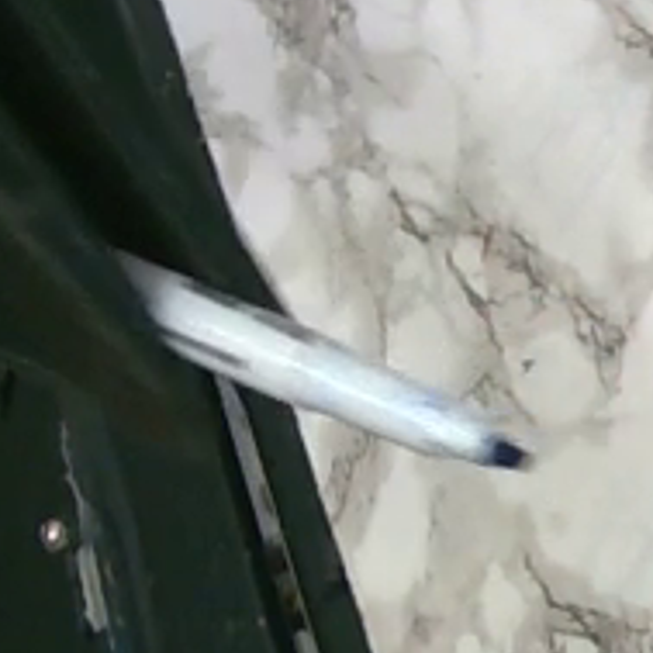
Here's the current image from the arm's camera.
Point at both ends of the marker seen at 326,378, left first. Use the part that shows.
105,282 and 525,464
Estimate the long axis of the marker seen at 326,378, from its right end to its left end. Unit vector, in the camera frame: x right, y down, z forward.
[-0.70, -0.31, 0.64]
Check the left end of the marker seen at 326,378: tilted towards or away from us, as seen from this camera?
Away
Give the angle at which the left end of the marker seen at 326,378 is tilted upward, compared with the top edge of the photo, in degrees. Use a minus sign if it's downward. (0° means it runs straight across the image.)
23
